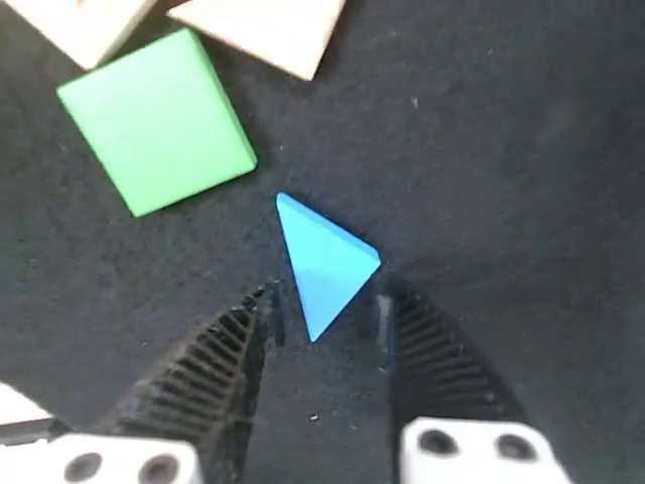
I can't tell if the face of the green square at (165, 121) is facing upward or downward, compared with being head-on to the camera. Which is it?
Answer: Down
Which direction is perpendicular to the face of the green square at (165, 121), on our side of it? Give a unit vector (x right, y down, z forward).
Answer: [0.05, 0.40, -0.92]
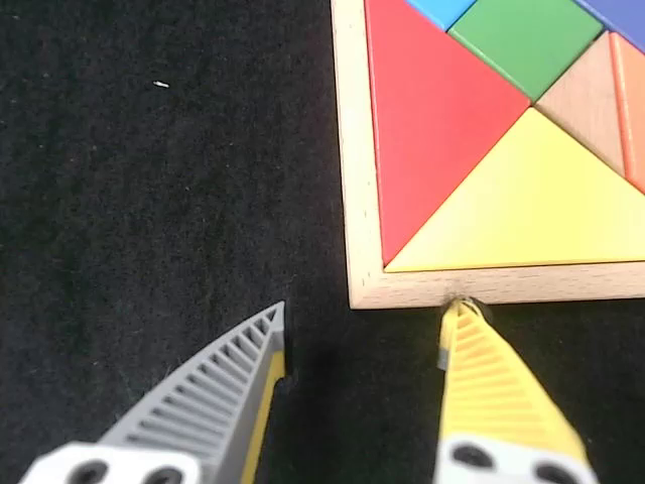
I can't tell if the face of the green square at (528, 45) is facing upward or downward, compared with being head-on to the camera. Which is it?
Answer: Up
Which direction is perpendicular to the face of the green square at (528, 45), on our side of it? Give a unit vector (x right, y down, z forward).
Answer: [0.02, -0.14, -0.99]
